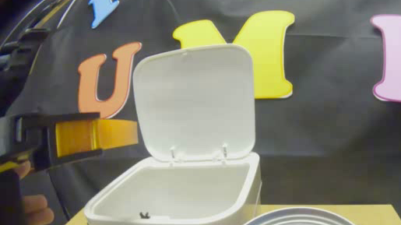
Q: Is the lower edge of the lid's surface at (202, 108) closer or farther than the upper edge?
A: Farther
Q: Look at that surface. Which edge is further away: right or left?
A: Left
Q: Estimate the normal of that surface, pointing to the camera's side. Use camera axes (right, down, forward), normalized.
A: [-0.29, 0.22, -0.93]
